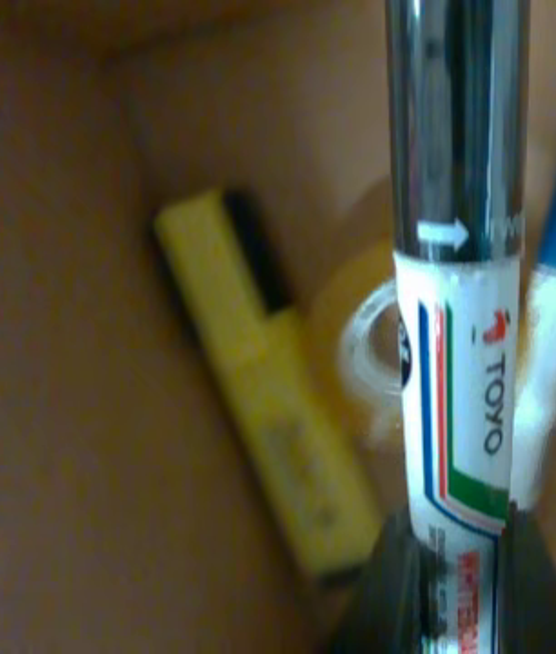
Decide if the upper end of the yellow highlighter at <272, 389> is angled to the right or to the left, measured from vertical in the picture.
left
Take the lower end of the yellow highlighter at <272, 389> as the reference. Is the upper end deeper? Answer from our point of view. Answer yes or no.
no
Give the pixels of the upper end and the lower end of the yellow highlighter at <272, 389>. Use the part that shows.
<193, 197> and <351, 577>
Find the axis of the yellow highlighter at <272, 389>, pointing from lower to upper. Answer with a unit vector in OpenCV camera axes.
[-0.35, -0.92, -0.15]
